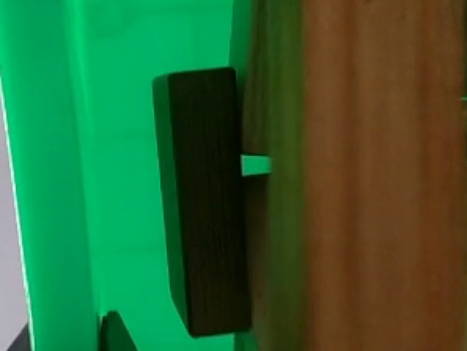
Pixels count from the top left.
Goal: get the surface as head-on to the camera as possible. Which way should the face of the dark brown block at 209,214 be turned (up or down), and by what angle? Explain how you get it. Normal (right, down, forward): [0.28, 0.01, -0.96]
Result: Turn it 4° up
